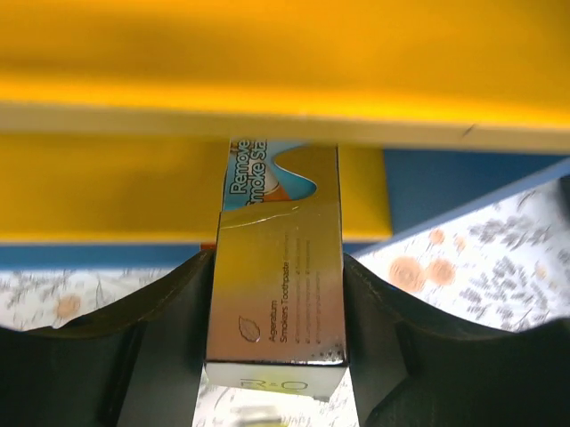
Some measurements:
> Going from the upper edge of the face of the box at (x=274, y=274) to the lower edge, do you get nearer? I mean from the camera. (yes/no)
yes
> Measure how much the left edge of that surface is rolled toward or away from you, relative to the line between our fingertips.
1 deg away from me
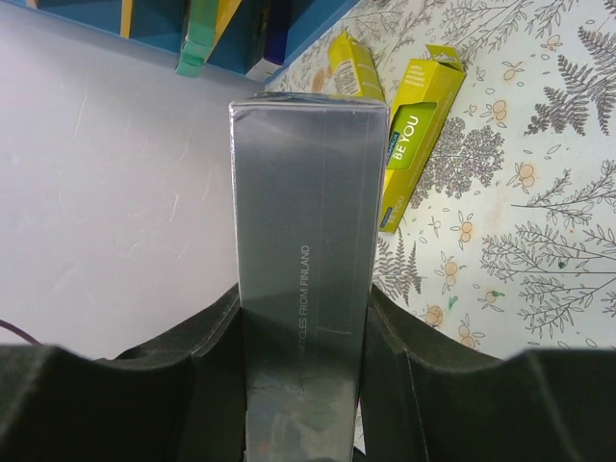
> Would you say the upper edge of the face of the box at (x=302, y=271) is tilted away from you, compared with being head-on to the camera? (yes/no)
no
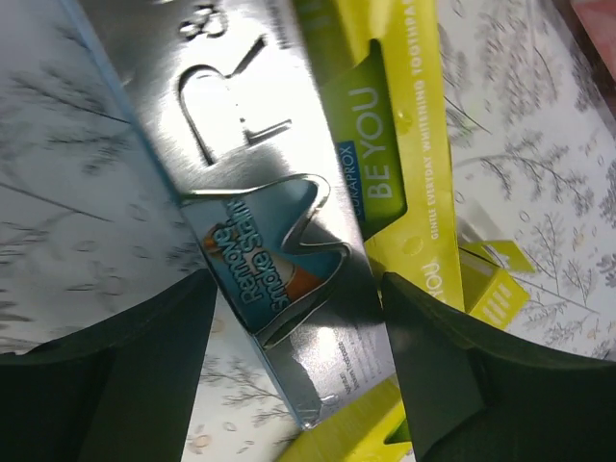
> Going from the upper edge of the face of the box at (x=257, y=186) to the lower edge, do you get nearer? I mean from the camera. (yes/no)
no
